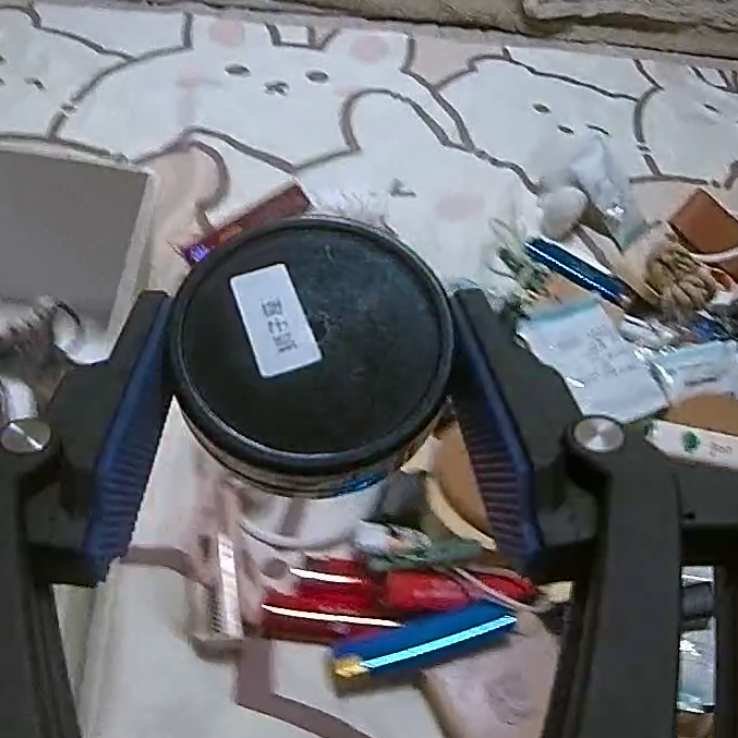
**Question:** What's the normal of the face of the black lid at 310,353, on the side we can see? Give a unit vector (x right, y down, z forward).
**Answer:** x=0.04, y=-0.36, z=-0.93

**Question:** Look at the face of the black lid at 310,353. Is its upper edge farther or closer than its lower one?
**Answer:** Farther.

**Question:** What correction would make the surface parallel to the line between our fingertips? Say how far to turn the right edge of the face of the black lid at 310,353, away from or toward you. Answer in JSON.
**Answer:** {"turn": "away", "degrees": 3}

